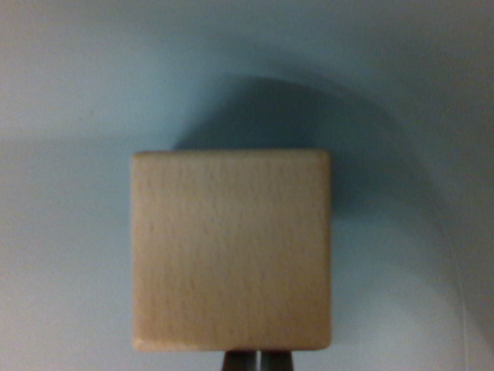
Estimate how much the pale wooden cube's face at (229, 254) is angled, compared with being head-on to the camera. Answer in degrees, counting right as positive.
-5
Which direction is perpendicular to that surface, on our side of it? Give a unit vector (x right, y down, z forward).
[-0.05, 0.06, -1.00]
